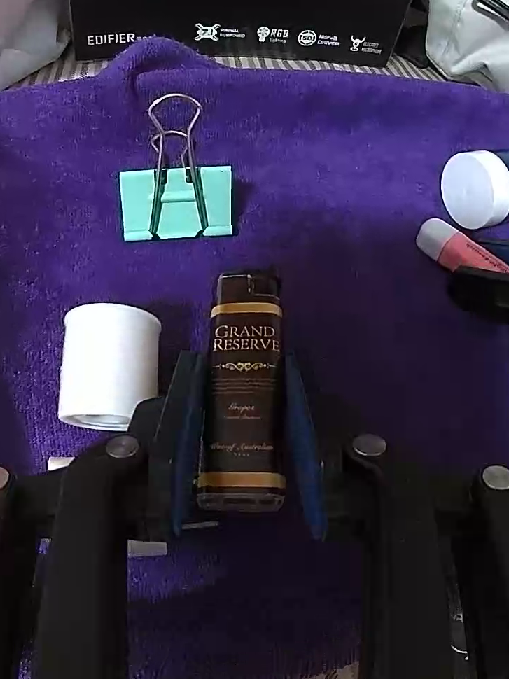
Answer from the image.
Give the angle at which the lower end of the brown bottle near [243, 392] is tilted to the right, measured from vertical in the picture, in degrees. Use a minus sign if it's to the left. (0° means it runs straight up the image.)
-2
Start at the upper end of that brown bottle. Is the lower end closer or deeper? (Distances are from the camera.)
Closer.
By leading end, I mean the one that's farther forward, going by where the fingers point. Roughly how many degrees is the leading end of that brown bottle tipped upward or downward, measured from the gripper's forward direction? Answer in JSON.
{"direction": "up", "degrees": 40}
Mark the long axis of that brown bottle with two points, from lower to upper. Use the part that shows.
[238, 511] and [247, 271]
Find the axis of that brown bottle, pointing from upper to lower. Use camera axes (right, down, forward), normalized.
[-0.02, 0.92, -0.40]
